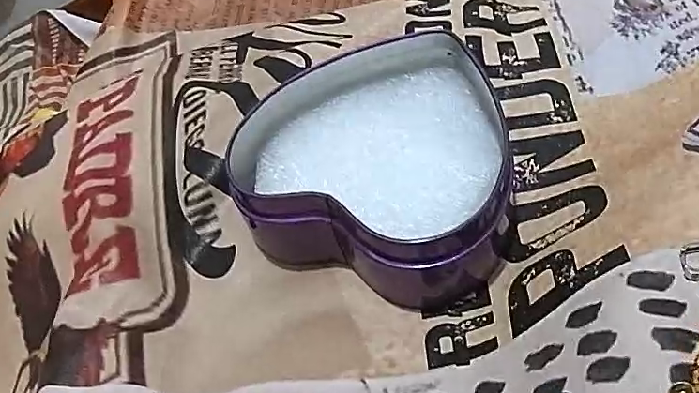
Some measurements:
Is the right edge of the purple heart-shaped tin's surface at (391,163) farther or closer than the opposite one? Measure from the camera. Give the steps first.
Normal (right, down, forward): (-0.23, -0.67, -0.70)
Result: Closer
